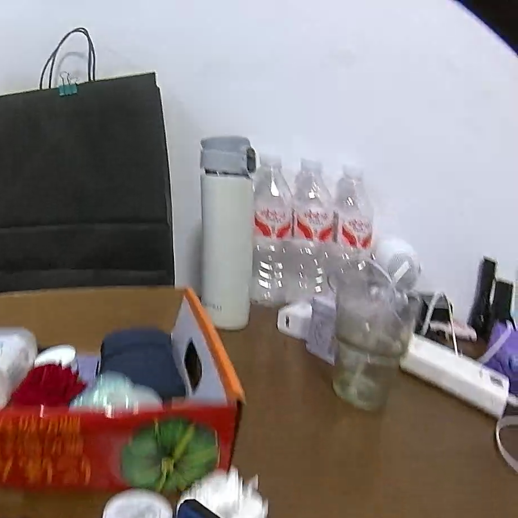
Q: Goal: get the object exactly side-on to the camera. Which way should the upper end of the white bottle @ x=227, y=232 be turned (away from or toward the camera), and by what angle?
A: turn it 8° away from the camera
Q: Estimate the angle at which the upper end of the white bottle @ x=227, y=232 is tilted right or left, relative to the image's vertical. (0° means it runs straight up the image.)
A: 1° left
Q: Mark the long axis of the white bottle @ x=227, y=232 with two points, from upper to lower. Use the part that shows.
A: x=223, y=136 and x=225, y=329
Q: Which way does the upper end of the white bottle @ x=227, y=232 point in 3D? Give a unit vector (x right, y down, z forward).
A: x=0.06, y=-0.98, z=-0.19
